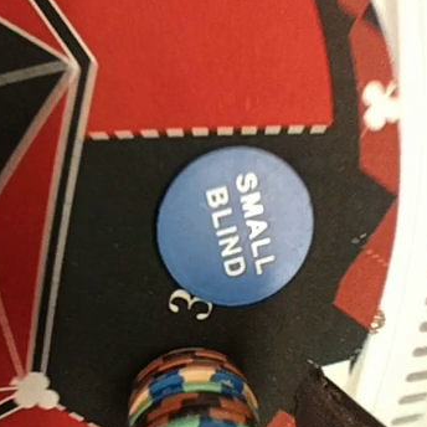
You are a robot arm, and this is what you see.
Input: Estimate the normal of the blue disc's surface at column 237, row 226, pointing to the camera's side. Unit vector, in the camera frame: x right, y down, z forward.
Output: x=0.14, y=0.12, z=-0.98
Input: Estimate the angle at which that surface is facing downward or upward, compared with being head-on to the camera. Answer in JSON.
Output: {"direction": "down", "degrees": 9}
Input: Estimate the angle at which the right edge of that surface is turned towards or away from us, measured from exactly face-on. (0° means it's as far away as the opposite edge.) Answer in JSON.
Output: {"direction": "away", "degrees": 11}
